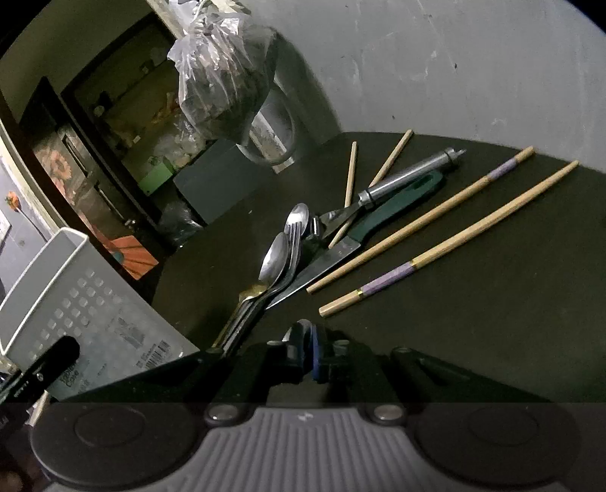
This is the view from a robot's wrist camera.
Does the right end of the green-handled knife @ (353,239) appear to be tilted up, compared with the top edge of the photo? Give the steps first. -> Ends: right (439,170); left (266,308)
Result: yes
